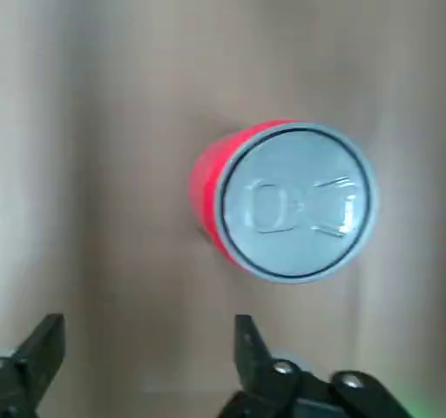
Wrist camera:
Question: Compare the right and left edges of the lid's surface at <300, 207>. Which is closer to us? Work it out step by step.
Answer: Normal (right, down, forward): x=0.19, y=0.11, z=-0.98
Result: left

